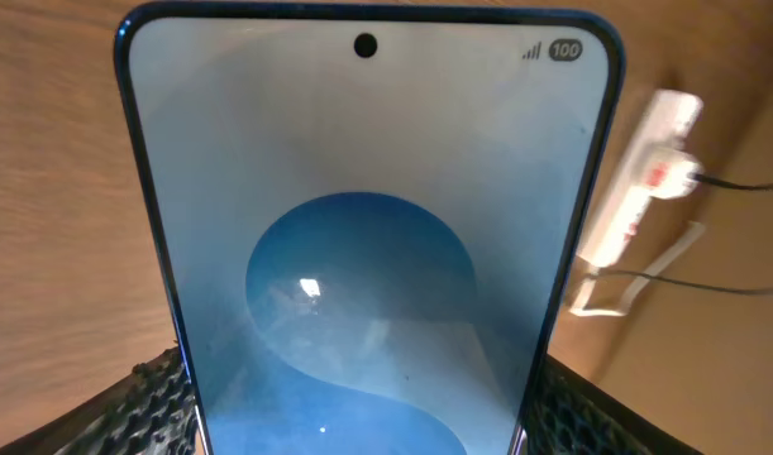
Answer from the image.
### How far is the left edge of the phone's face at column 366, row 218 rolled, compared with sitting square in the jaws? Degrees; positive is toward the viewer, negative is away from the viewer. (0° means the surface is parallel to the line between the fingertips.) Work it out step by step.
Normal (right, down, forward): [0.01, 0.39, -0.92]
Line between the fingertips: [1.00, 0.01, 0.04]
Result: -1

